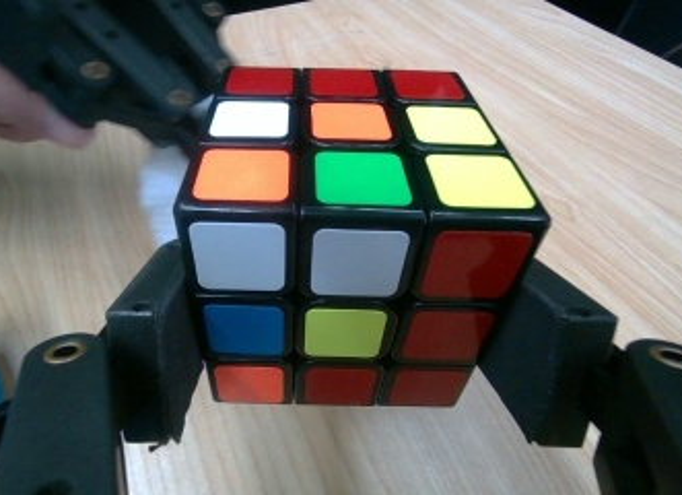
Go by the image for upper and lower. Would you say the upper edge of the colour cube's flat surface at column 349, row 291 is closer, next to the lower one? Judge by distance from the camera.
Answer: yes
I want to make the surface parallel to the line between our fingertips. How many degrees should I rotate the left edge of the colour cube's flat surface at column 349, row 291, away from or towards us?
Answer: turn it towards us by 1 deg
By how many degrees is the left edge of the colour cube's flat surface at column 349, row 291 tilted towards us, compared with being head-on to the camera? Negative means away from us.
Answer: 7
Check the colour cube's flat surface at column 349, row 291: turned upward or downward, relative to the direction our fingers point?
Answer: down
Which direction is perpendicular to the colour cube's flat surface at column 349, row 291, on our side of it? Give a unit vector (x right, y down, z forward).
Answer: x=0.08, y=0.64, z=-0.77
